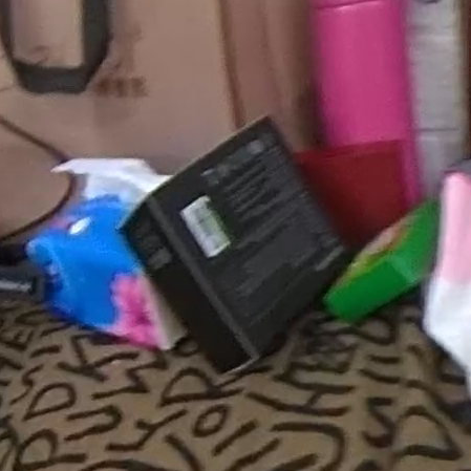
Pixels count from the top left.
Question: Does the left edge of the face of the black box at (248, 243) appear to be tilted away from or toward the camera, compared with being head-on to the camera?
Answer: toward

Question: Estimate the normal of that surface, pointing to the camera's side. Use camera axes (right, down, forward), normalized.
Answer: (0.49, -0.34, -0.80)

